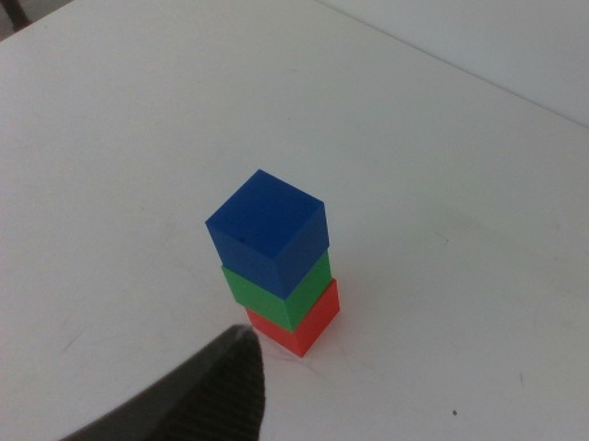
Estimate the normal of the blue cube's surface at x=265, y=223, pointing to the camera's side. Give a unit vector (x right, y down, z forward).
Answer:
(-0.09, -0.52, -0.85)
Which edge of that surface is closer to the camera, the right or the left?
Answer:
Right.
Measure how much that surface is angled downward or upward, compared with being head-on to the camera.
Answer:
Up by 31 degrees.
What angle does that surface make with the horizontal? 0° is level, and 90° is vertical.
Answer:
4 degrees.
